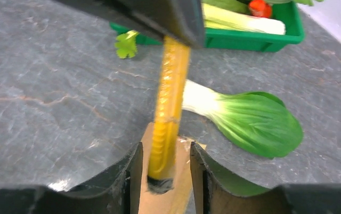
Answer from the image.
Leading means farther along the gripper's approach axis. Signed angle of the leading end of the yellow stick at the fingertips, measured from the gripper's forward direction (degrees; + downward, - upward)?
-52
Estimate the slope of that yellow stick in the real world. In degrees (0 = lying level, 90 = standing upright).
29°
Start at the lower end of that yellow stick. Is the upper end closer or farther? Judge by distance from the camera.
closer
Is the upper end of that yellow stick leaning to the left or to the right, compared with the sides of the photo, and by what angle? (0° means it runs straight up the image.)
right by 9°
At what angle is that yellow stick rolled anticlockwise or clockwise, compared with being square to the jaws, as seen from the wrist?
clockwise by 11°
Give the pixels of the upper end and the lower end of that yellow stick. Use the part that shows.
[180, 38] and [157, 193]
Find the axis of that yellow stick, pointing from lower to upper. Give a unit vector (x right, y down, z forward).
x=0.15, y=-0.98, z=-0.14
